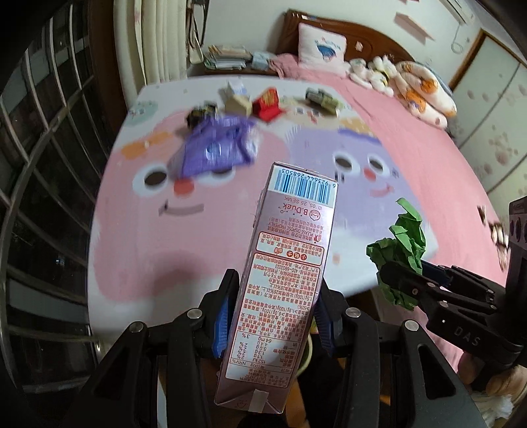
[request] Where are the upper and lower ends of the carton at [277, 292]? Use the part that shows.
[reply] [300, 166] and [249, 413]
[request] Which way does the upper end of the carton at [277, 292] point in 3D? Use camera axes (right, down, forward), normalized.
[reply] [0.21, -0.92, 0.32]
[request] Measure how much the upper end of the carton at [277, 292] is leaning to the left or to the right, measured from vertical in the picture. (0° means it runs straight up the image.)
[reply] 12° right
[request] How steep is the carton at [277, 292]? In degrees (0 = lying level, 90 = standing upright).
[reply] 13°
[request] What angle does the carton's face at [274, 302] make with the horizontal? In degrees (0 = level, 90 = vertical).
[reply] 13°
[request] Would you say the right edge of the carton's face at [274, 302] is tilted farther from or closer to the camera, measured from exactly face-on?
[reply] farther
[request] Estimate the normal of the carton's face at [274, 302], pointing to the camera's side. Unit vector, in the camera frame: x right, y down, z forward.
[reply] [0.09, -0.31, -0.95]
